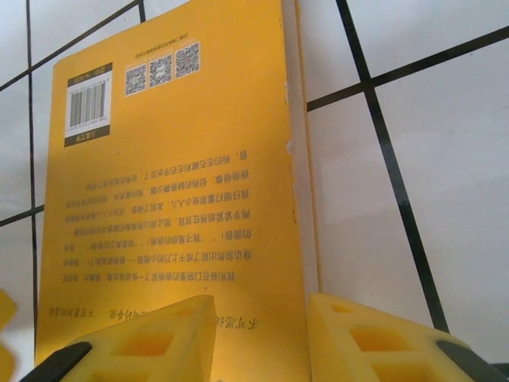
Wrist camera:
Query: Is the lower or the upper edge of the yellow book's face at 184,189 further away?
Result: Upper
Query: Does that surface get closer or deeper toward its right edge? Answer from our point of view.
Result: Closer
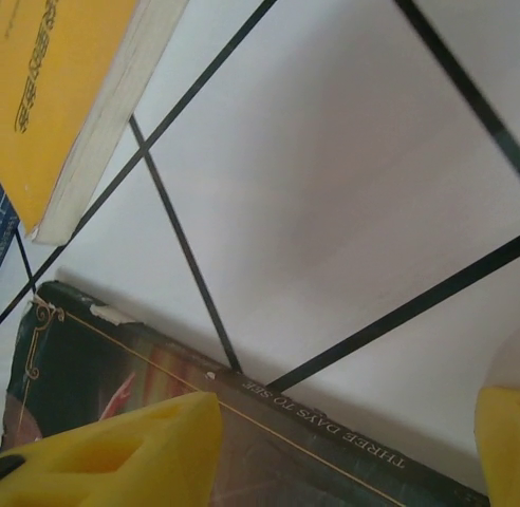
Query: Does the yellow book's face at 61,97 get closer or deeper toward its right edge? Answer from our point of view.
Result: Closer
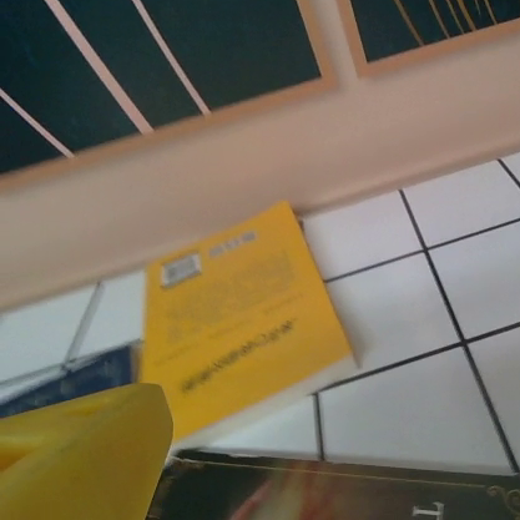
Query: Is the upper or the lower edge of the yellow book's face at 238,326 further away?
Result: Upper
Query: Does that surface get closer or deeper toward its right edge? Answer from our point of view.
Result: Closer
